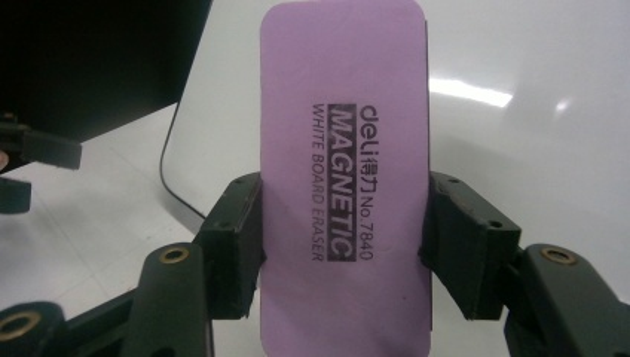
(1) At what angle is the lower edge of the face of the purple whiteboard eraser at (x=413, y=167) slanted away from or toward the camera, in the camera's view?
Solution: 1° away
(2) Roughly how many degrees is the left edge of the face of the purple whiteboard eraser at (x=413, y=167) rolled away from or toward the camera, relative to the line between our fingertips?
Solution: 6° away
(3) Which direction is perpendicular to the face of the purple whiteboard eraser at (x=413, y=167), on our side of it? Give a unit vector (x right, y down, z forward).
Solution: x=-0.09, y=0.06, z=-0.99
